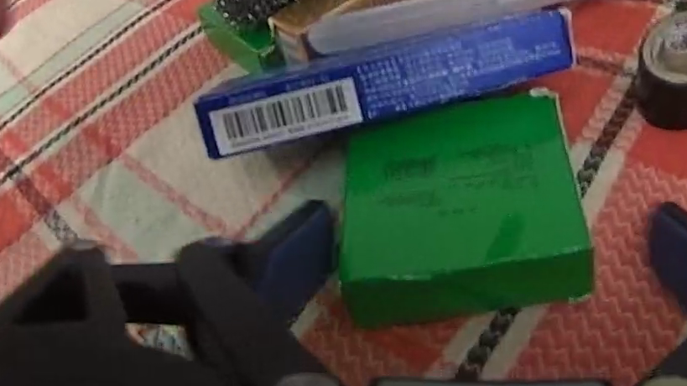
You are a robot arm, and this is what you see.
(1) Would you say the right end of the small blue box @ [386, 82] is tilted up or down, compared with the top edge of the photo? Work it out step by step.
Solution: Ends: right [573, 34]; left [200, 129]
Result: Up
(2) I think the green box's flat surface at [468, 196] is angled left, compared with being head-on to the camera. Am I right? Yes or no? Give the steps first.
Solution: Normal (right, down, forward): (-0.27, -0.68, -0.69)
Result: Yes
